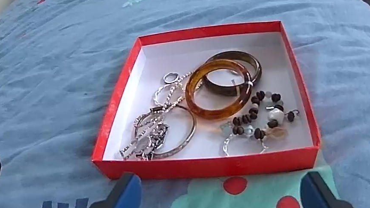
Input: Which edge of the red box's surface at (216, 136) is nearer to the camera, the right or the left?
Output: right
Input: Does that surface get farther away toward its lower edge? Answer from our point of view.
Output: no
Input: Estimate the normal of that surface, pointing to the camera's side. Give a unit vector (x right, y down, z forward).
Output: [-0.23, -0.68, -0.70]
